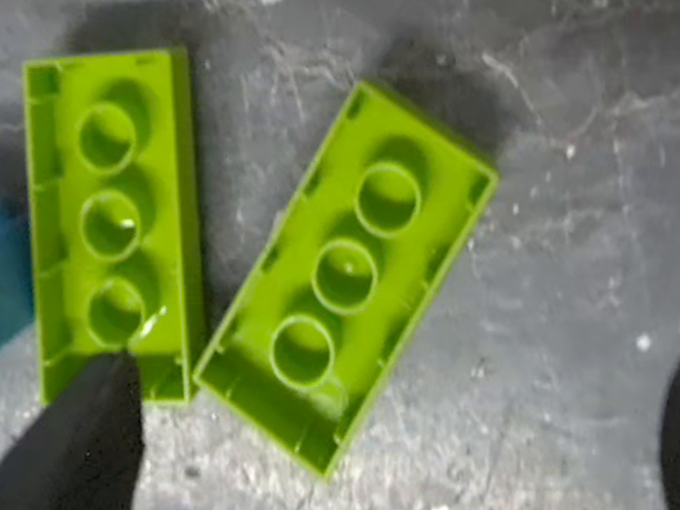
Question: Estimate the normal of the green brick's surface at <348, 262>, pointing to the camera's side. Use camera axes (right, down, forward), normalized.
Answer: [-0.32, 0.30, -0.90]

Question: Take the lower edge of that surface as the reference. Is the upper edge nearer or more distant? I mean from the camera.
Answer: nearer

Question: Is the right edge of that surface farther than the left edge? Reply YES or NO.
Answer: NO

